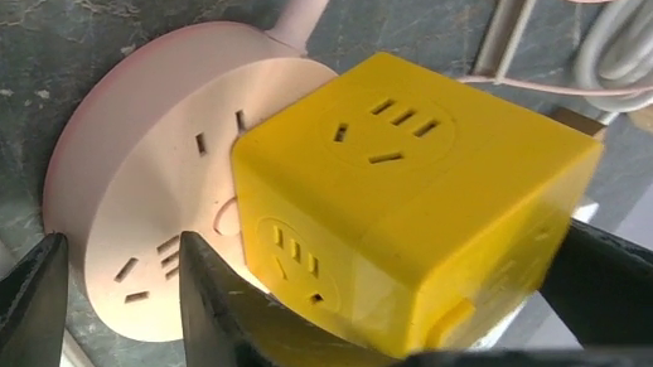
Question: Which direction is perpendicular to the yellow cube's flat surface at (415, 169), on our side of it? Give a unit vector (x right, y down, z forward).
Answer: [0.00, -0.67, -0.74]

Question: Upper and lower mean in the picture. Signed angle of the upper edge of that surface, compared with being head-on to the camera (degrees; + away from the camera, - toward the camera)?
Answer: 44

